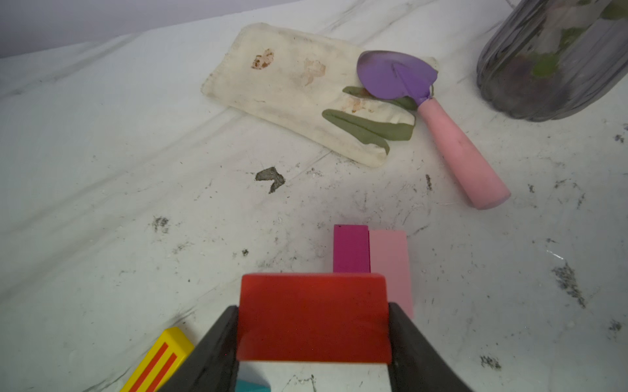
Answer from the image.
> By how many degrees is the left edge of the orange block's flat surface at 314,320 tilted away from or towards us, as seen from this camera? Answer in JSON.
{"direction": "away", "degrees": 1}
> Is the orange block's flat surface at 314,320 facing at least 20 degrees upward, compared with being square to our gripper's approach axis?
Yes
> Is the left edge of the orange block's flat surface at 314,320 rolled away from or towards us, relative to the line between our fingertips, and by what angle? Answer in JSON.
{"direction": "away", "degrees": 3}
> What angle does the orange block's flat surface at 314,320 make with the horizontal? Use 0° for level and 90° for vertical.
8 degrees
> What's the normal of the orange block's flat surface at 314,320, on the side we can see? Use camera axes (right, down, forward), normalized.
x=-0.02, y=-0.26, z=-0.96
